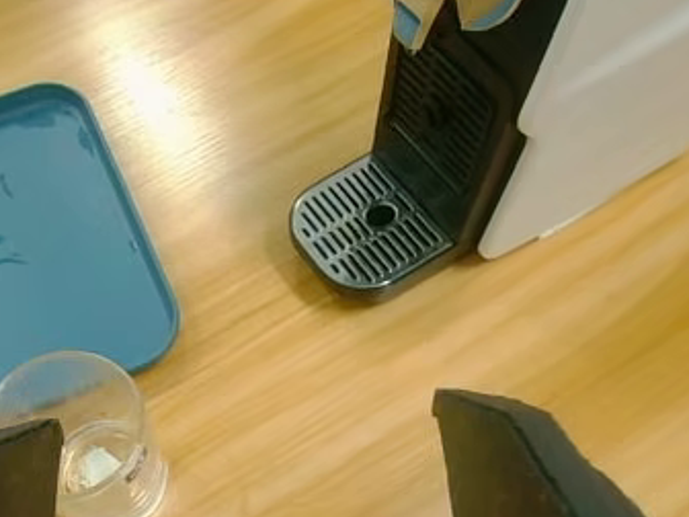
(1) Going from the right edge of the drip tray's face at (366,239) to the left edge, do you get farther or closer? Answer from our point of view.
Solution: Closer.
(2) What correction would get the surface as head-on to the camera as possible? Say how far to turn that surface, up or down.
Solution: Turn it 37 degrees down.
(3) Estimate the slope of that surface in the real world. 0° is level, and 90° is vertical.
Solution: 1 degree.
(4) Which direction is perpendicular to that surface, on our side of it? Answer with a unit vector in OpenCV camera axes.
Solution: [0.10, -0.58, -0.81]
